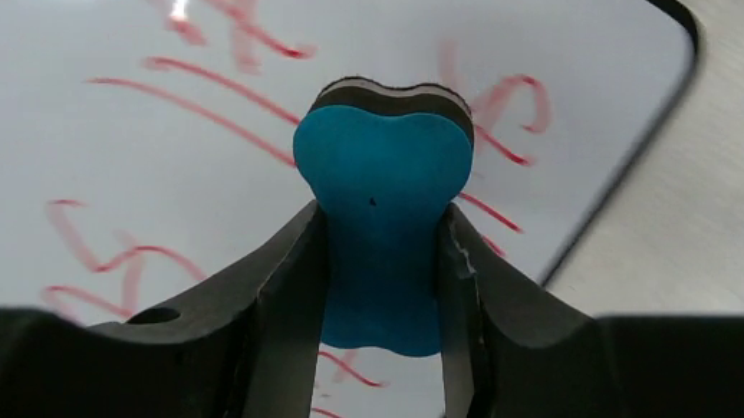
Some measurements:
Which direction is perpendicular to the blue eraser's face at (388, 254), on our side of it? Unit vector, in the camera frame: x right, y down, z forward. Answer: (-0.09, 0.59, -0.80)
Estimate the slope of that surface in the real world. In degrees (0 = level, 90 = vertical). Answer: 29°
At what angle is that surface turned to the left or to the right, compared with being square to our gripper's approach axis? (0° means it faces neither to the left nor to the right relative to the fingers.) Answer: 2° to the left
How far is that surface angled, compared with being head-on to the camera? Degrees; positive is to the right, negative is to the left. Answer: -5
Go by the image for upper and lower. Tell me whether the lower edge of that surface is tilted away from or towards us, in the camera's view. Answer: Away from us
